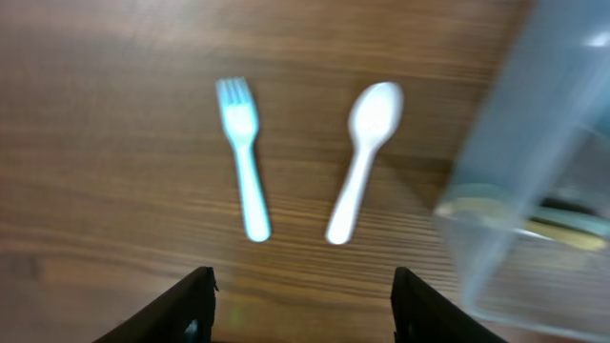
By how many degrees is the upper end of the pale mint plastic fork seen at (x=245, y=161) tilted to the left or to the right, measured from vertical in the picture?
10° to the left
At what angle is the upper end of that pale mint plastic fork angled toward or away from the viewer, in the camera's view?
26° toward the viewer
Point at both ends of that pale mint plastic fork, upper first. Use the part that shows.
(x=231, y=77) and (x=259, y=241)
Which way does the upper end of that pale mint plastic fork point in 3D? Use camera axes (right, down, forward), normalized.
[-0.07, -0.88, -0.46]
